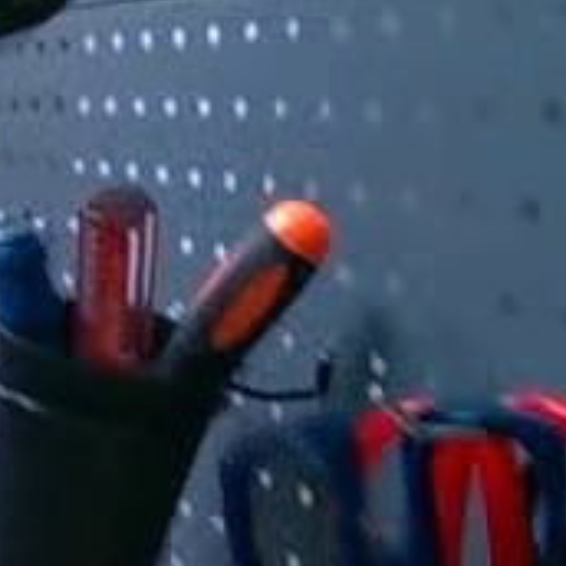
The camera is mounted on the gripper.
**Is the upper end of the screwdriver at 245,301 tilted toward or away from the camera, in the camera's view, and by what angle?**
6 degrees toward the camera

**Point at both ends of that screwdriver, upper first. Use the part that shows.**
321,211 and 173,386

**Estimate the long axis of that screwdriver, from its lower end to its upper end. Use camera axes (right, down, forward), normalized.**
x=0.65, y=-0.76, z=-0.09

